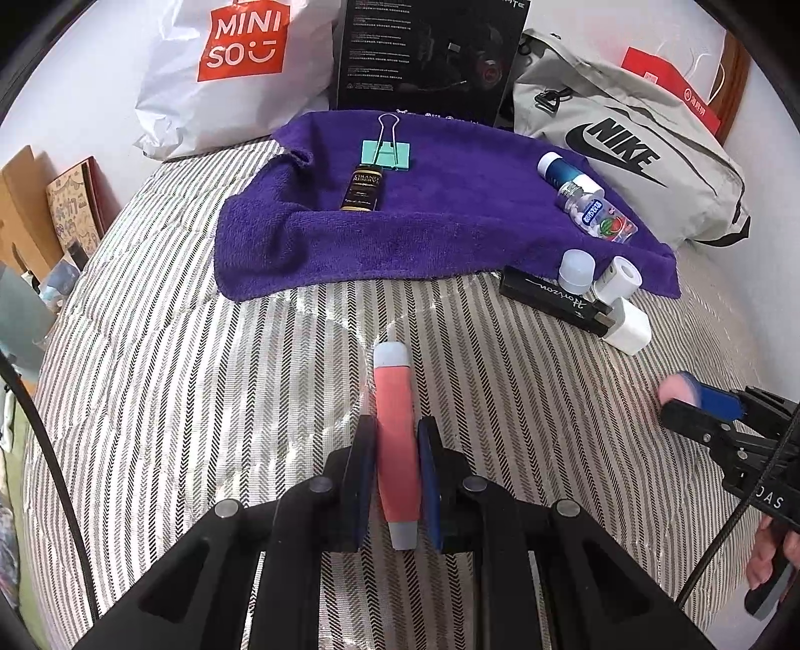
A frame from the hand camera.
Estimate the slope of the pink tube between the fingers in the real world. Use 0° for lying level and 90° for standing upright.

4 deg

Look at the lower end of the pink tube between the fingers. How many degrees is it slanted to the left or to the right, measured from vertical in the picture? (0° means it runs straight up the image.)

4 deg right

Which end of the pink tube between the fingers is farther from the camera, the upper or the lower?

upper

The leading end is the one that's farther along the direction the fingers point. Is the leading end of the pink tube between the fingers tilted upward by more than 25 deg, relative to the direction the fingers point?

yes

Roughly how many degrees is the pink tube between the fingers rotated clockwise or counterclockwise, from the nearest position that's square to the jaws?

5 deg CCW

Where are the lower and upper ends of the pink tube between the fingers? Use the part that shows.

404,549 and 390,342

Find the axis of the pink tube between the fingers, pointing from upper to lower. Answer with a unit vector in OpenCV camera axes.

x=0.07, y=0.86, z=-0.51

